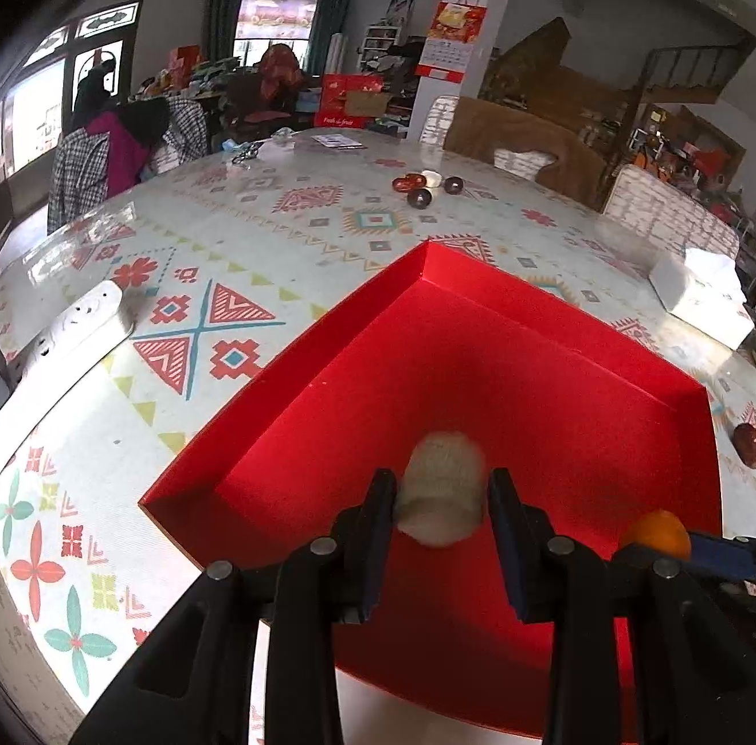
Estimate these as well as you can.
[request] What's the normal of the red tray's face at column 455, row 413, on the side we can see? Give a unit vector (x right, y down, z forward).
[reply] [0.10, -0.66, -0.75]
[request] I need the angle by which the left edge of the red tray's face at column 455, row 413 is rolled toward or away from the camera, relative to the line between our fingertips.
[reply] Toward by 13°
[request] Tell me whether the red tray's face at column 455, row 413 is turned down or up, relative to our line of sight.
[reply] Up
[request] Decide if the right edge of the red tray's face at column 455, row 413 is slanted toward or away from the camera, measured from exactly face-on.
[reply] Away
